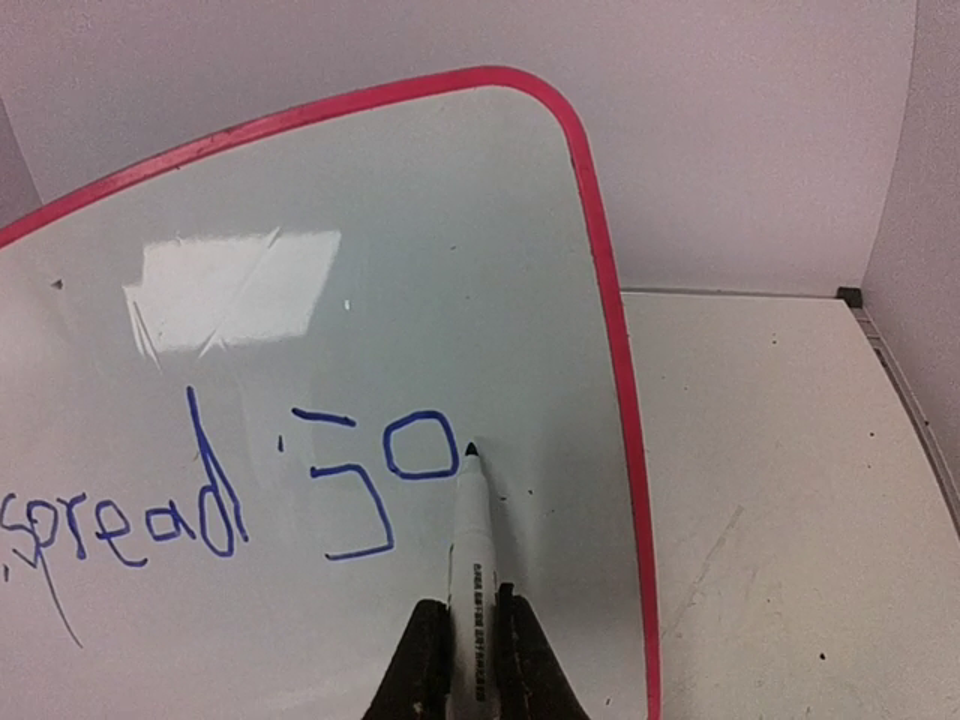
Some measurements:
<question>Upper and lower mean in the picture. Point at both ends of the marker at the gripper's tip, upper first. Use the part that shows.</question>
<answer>(471, 443) and (475, 719)</answer>
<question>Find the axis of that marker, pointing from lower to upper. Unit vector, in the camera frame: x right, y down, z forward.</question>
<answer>(-0.02, -0.33, 0.94)</answer>
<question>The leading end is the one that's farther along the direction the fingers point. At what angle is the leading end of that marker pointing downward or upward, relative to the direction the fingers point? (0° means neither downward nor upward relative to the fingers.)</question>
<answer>Downward by 7 degrees</answer>
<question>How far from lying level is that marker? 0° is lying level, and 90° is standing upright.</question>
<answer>21 degrees</answer>
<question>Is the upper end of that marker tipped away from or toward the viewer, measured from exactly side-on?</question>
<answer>Away from the viewer</answer>
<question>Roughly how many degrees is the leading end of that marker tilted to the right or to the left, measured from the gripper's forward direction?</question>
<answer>0 degrees</answer>
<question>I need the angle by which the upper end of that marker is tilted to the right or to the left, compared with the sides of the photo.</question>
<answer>To the left by 1 degree</answer>
